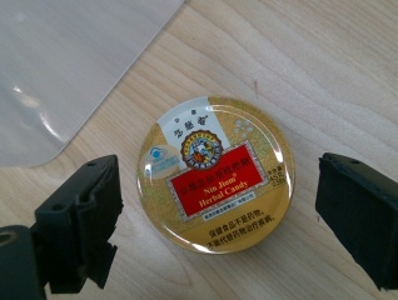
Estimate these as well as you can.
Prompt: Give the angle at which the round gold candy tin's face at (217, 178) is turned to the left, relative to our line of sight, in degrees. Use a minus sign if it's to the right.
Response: 1

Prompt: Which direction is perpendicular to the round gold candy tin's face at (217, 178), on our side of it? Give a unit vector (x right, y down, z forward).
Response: (-0.08, -0.10, -0.99)

